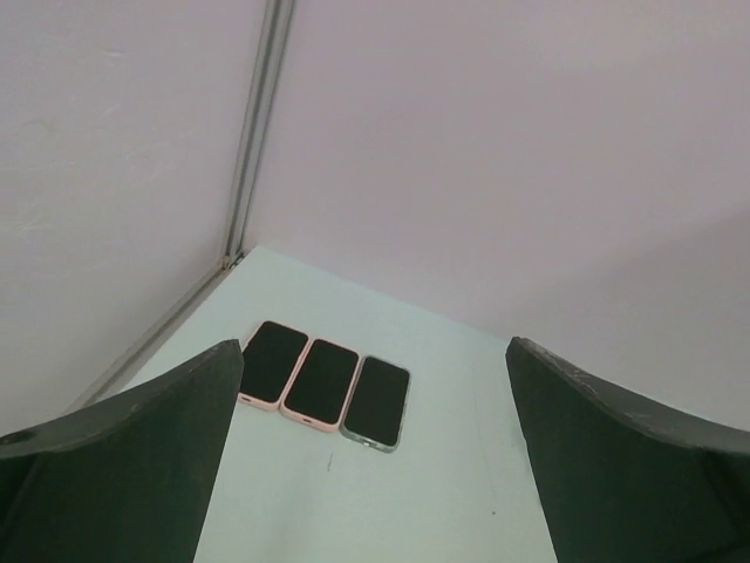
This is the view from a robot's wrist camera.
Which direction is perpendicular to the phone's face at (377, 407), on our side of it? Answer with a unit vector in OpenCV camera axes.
[0.32, -0.80, -0.51]
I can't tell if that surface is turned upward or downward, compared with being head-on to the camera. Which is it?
Up.
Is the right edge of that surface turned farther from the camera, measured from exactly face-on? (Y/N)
Y
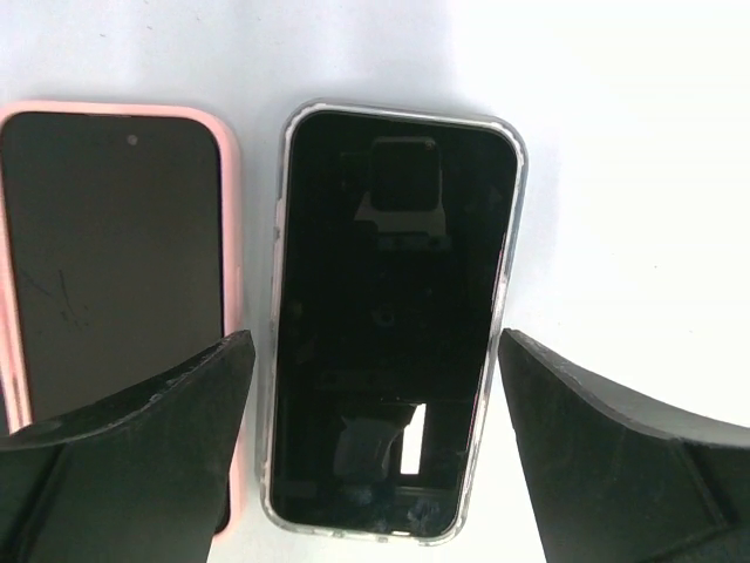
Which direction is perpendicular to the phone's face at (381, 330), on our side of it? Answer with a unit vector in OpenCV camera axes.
[0.01, 0.21, -0.98]
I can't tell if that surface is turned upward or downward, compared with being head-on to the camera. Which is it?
Down.
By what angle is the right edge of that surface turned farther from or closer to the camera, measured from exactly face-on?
Farther by 2 degrees.
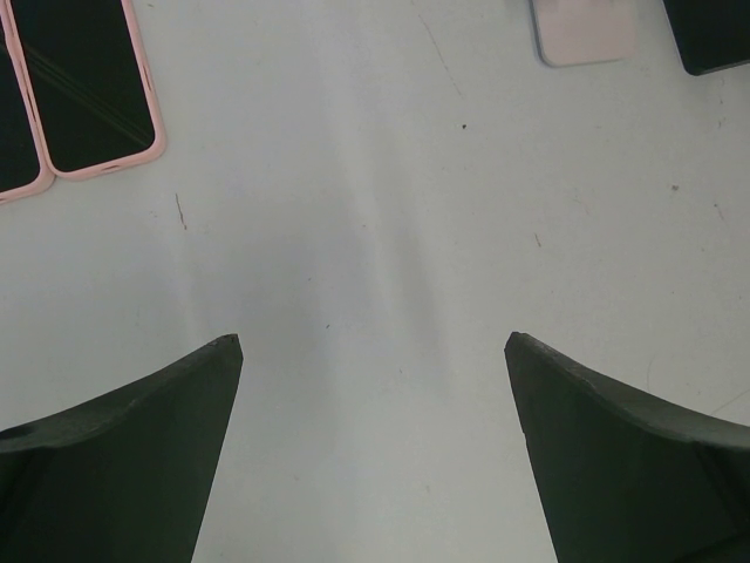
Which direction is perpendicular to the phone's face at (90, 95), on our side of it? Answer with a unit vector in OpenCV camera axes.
[0.04, -0.08, -1.00]
